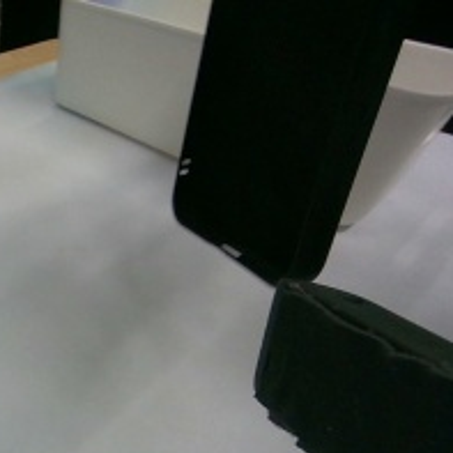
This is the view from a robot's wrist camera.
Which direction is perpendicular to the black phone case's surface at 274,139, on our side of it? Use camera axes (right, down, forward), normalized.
[-0.65, 0.13, -0.75]

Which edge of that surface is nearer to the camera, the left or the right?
The right edge

